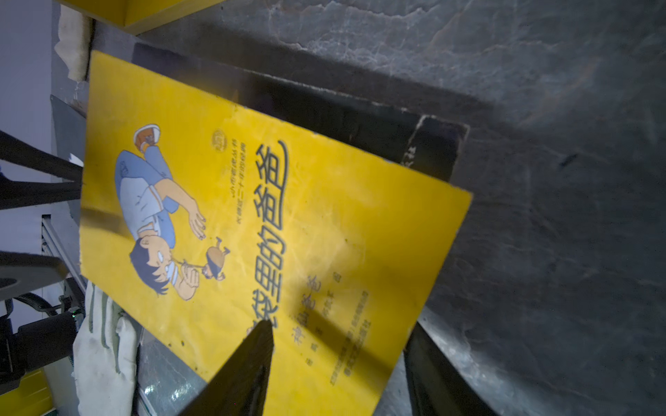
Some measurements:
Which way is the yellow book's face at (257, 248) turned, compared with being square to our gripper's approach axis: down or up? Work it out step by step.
Normal (right, down, forward): (-0.41, 0.15, -0.90)
Fingers: (0.00, -0.48, 0.88)
Result: up
